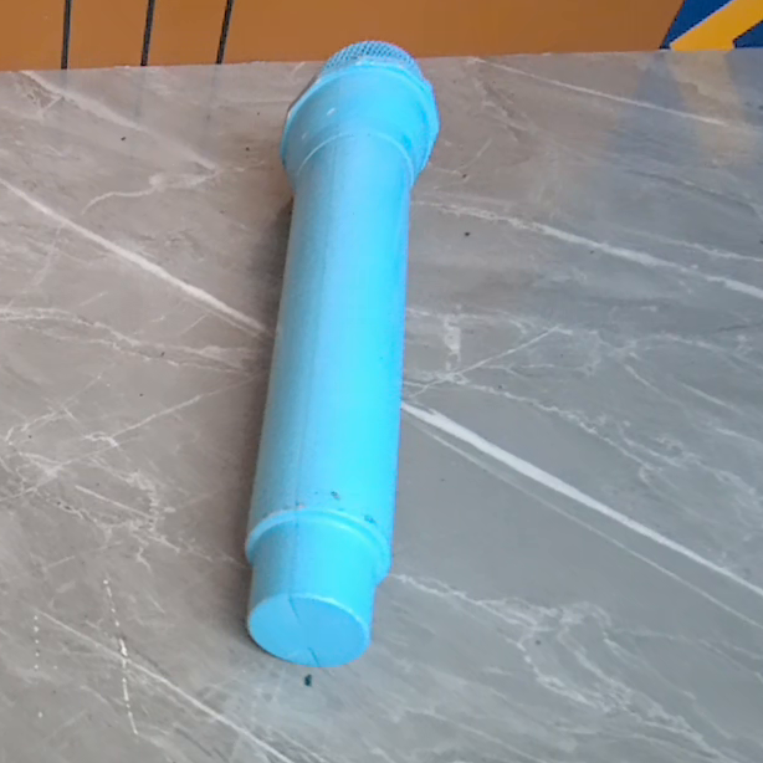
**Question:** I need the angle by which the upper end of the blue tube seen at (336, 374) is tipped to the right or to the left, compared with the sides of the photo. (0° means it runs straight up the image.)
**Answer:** 5° to the right

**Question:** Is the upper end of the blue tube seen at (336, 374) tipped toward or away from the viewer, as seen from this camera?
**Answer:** away from the viewer

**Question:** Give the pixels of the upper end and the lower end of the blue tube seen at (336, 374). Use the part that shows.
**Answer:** (364, 42) and (310, 666)

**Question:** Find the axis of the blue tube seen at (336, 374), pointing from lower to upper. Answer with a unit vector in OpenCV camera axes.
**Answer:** (0.00, -0.66, 0.75)

